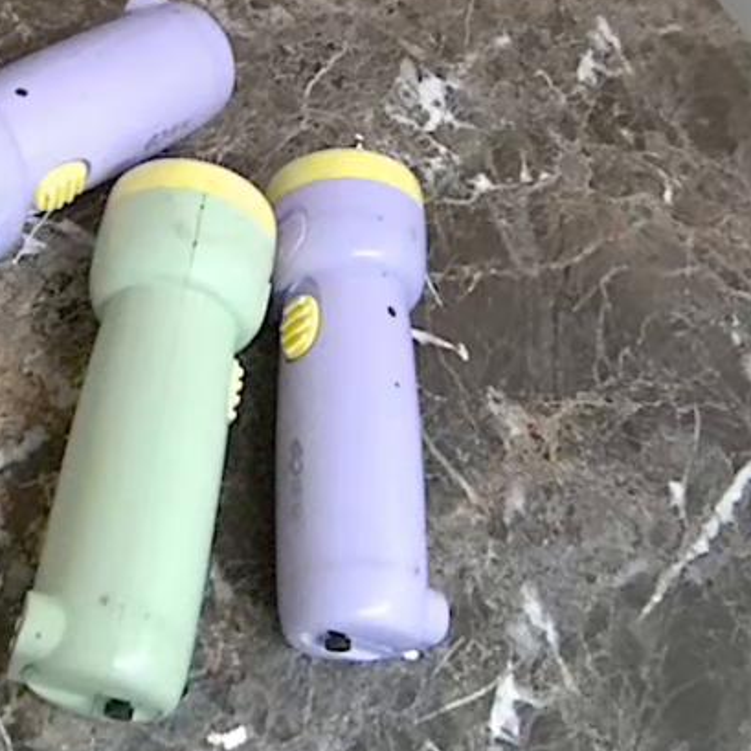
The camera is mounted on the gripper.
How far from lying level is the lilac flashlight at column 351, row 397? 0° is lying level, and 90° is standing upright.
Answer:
5 degrees
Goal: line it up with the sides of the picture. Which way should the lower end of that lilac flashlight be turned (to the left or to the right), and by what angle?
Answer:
turn it right by 1 degree
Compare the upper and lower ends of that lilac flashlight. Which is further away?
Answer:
upper
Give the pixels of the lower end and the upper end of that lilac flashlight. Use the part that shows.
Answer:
column 346, row 660 and column 356, row 149
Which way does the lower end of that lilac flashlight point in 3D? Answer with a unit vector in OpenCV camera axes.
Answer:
[-0.02, 0.91, -0.42]
